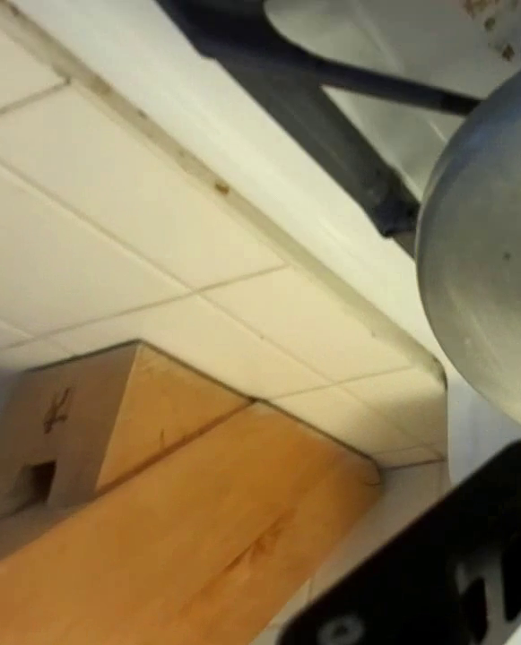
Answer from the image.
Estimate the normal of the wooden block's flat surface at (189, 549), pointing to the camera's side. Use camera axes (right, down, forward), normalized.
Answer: [0.71, -0.24, -0.66]
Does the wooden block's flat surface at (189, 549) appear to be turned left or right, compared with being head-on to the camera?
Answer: right
